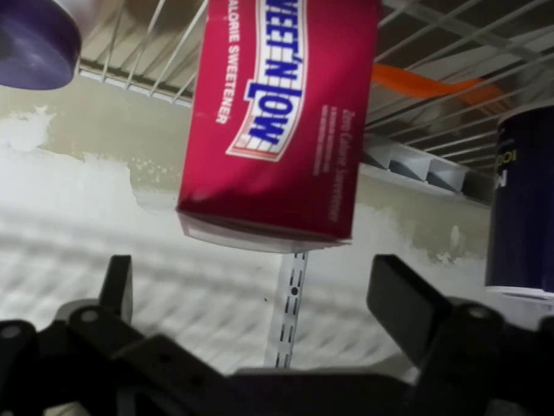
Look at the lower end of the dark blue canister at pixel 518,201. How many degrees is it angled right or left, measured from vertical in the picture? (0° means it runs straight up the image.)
4° left
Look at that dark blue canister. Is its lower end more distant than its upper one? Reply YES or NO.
NO
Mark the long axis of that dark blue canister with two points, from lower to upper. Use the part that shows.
511,296 and 525,103
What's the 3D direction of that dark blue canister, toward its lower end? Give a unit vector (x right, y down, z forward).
[-0.14, 0.97, -0.19]
